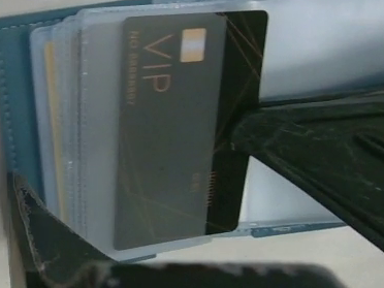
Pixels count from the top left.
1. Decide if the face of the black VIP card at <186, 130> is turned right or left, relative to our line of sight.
Right.
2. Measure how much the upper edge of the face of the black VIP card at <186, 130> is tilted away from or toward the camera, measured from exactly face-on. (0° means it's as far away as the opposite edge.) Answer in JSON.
{"direction": "toward", "degrees": 21}
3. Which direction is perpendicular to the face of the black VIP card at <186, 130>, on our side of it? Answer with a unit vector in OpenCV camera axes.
[0.53, 0.33, -0.78]
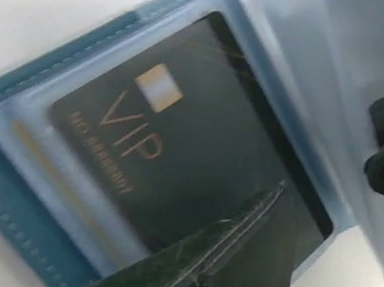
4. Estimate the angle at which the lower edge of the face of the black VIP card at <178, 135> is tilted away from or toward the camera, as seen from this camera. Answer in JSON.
{"direction": "away", "degrees": 7}
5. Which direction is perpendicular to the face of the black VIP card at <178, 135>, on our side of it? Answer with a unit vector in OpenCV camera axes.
[0.35, 0.13, -0.93]
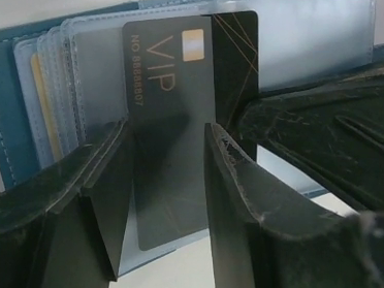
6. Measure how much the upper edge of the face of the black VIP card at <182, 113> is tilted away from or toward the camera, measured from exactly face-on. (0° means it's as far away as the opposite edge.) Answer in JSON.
{"direction": "toward", "degrees": 18}
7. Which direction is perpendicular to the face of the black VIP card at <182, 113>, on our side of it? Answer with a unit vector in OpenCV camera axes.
[0.42, 0.34, -0.84]
